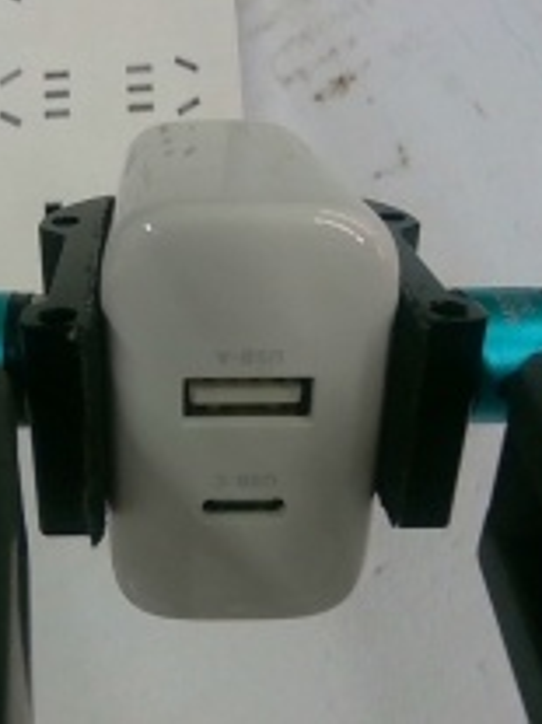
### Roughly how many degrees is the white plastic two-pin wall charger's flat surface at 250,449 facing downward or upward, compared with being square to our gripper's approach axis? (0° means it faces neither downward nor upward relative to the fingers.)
Down by 3 deg

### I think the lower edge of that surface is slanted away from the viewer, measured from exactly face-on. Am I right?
Yes

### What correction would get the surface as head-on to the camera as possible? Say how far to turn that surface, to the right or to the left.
Turn it left by 7 deg

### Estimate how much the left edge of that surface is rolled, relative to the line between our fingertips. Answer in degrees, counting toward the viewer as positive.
0

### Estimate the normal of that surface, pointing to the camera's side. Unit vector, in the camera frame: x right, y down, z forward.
[0.13, 0.43, -0.89]

